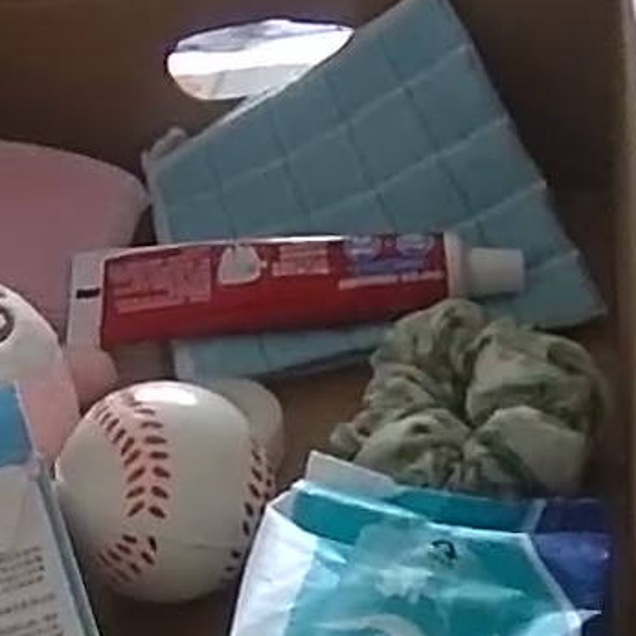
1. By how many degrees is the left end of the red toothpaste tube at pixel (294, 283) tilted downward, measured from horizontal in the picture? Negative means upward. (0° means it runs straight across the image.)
6
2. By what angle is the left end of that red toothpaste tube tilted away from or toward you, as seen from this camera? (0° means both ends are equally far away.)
Away by 5°.
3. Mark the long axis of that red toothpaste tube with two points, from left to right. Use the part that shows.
(64, 309) and (524, 261)
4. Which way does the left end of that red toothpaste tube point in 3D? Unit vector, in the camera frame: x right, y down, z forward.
[-0.99, 0.10, 0.07]
